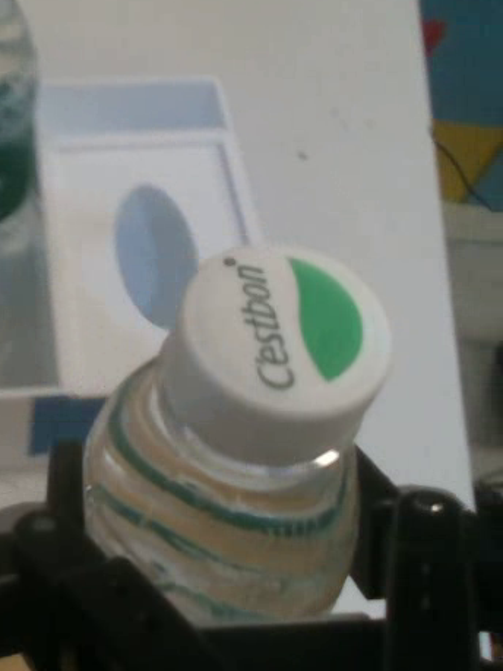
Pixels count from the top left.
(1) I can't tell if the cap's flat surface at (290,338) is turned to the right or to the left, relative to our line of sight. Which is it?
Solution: right
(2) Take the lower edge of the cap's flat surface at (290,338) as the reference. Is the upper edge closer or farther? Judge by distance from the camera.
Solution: farther
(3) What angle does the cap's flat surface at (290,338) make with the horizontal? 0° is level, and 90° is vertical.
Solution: 4°
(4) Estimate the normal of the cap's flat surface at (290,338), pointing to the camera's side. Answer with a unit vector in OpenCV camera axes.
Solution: (0.25, -0.59, -0.76)
